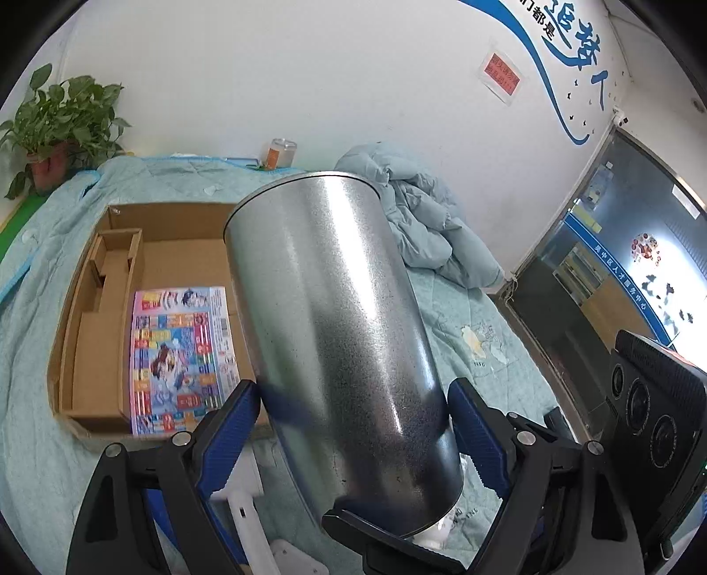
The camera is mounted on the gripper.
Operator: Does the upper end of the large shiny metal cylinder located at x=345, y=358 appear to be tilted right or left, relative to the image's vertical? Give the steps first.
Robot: Ends: upper x=290, y=176; lower x=407, y=535
Result: Left.
